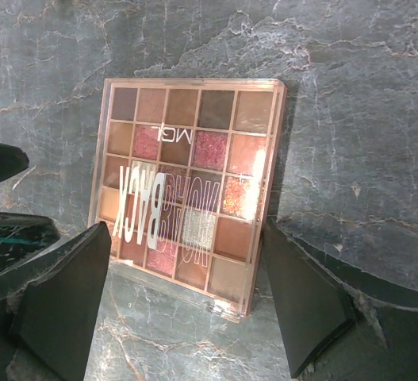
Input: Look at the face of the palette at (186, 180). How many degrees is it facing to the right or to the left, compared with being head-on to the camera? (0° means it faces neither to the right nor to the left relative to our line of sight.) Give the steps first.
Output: Normal (right, down, forward): x=-0.48, y=0.00, z=-0.88
Result: Left by 32°
